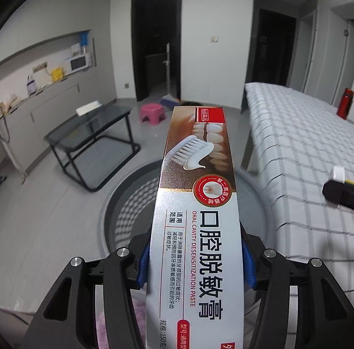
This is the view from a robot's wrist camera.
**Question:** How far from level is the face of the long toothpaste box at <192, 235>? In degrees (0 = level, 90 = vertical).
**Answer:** 8°

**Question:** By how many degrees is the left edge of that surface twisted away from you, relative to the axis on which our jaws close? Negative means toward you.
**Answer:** 0

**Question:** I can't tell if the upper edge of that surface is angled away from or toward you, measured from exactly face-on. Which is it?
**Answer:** Away

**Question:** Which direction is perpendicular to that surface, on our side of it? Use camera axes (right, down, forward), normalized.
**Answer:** [-0.09, -0.60, -0.79]

